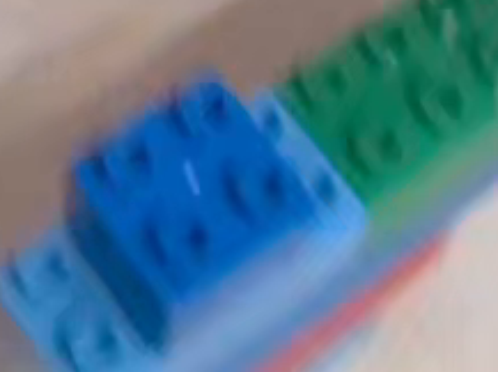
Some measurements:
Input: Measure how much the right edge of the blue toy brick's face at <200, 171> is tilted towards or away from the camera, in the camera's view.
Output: away by 2°
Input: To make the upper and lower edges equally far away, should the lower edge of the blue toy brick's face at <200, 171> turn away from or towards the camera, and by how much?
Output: turn it away from the camera by 27°
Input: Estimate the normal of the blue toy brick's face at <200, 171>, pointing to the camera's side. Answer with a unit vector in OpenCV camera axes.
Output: [0.06, -0.44, -0.89]
